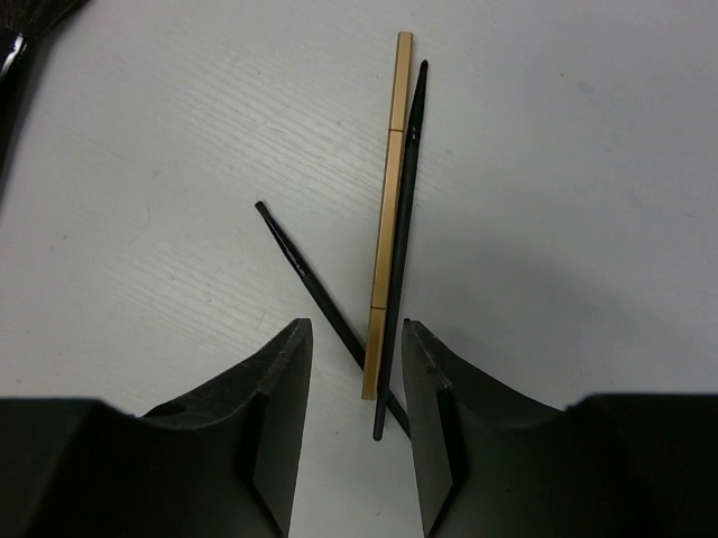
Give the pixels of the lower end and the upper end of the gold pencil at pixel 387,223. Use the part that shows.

369,399 and 406,32

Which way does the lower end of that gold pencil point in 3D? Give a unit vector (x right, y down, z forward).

x=-0.10, y=0.99, z=0.07

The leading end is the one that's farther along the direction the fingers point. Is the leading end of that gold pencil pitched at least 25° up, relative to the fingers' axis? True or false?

True

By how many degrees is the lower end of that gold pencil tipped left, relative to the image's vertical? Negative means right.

6

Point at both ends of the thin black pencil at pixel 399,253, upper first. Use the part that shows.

422,60 and 377,440

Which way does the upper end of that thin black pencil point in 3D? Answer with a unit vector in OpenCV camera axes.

x=0.11, y=-0.99, z=-0.10

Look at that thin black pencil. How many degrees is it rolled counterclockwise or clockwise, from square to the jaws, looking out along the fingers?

Clockwise by 9°

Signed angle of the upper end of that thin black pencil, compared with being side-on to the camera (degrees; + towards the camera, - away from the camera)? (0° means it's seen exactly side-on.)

4

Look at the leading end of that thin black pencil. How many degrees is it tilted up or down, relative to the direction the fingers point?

Up by 47°

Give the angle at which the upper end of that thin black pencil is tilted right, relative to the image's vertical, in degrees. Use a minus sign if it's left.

7

